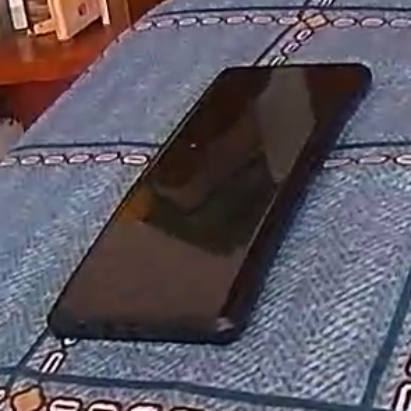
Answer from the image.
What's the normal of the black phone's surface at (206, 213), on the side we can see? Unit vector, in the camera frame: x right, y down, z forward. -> x=-0.25, y=-0.80, z=-0.55
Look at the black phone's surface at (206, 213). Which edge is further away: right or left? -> Left
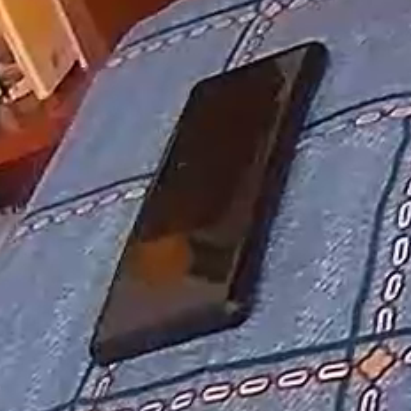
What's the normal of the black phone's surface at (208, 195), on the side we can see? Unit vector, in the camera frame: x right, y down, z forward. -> x=-0.49, y=-0.73, z=-0.48
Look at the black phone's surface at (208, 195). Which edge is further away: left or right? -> Left
